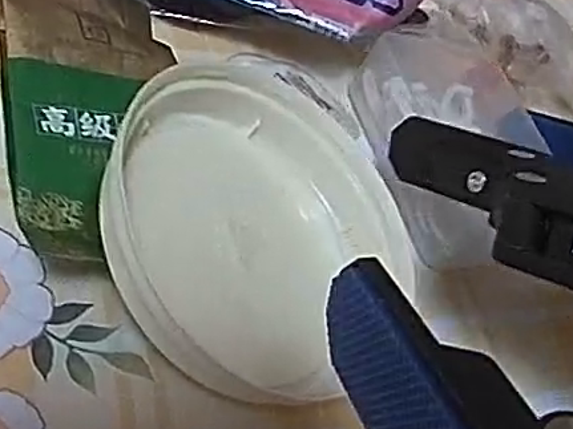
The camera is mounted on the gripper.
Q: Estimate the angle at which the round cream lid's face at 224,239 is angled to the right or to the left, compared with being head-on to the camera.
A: 43° right.
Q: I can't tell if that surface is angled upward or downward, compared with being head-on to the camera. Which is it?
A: Up.
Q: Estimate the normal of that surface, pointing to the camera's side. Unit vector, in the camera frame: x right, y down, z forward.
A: (0.67, -0.41, -0.62)
